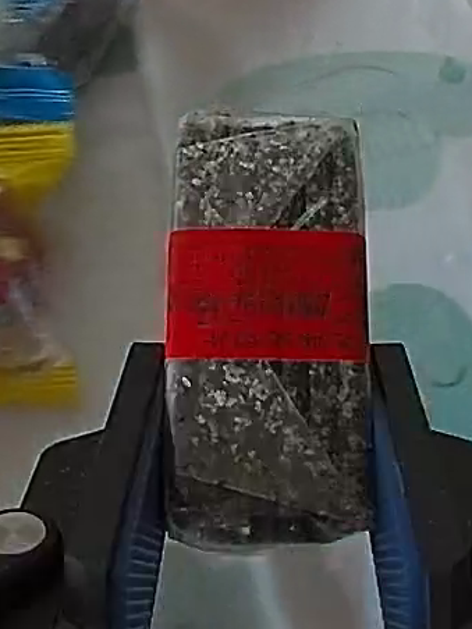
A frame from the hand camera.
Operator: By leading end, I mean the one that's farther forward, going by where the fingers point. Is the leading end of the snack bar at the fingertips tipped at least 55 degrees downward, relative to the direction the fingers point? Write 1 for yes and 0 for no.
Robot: 0
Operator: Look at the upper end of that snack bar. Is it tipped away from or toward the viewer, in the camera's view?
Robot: Away.
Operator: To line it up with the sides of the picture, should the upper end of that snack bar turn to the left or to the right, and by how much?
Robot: Turn it 1 degree left.
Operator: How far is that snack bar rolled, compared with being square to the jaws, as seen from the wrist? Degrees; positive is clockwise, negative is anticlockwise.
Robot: 2
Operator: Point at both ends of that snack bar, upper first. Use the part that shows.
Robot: x=276, y=112 and x=267, y=547
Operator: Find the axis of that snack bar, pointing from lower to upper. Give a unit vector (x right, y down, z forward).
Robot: [0.04, -0.95, 0.30]
